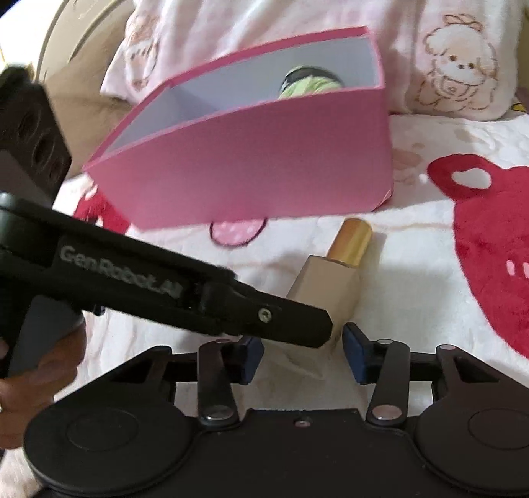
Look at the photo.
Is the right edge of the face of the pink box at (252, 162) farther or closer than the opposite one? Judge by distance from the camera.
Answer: Closer.
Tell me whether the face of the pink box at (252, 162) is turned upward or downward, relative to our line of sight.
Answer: Down.
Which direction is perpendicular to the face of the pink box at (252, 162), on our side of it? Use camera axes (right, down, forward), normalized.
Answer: x=-0.21, y=0.82, z=-0.54
